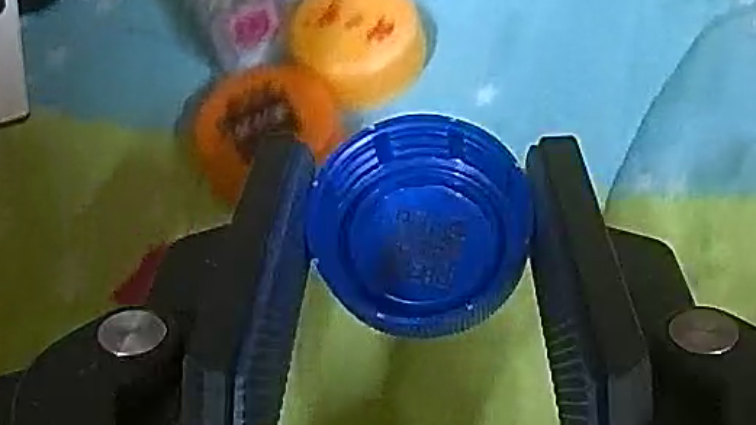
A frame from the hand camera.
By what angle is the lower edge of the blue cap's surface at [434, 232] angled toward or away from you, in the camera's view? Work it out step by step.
Normal (right, down, forward): [-0.10, 0.11, -0.99]
Result: away from me by 8 degrees
